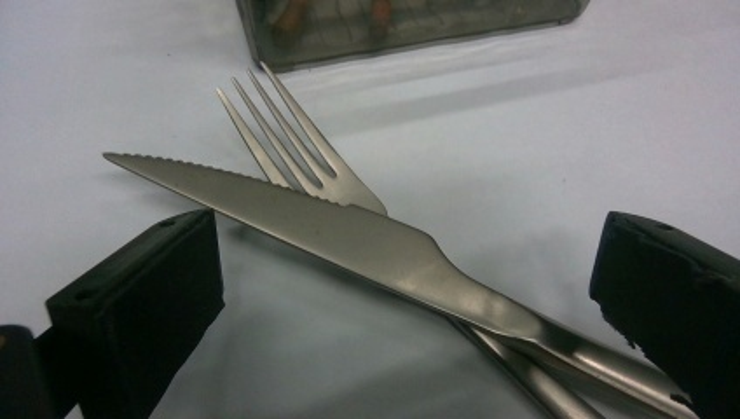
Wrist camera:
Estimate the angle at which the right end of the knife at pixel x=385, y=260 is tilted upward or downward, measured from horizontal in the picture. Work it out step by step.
Ends: right x=699, y=403; left x=114, y=137
Result: 24 degrees downward
